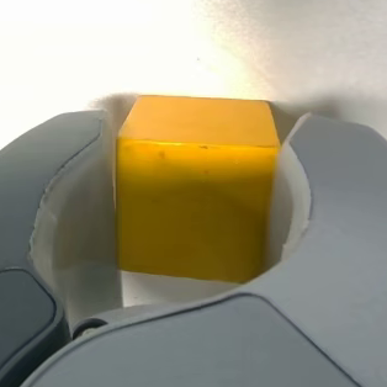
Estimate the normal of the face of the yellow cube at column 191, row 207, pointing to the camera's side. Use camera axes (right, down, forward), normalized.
x=-0.03, y=0.38, z=-0.92

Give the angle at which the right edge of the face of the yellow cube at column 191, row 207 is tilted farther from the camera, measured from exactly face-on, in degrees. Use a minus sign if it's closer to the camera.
-2

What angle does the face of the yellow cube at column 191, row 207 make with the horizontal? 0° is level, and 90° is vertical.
6°

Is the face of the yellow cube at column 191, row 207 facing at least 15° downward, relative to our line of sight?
Yes

